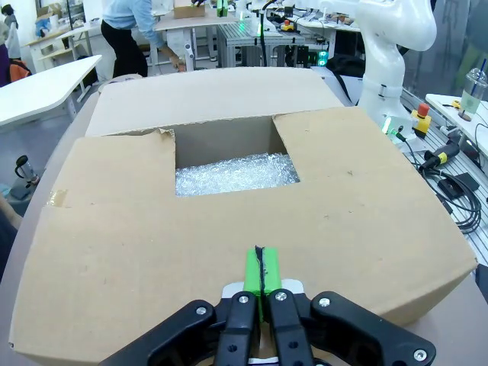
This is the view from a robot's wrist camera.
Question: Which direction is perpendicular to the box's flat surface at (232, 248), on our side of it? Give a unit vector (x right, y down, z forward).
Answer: x=-0.01, y=-0.76, z=-0.65

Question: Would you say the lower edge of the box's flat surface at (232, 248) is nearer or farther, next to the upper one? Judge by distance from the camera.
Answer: Nearer

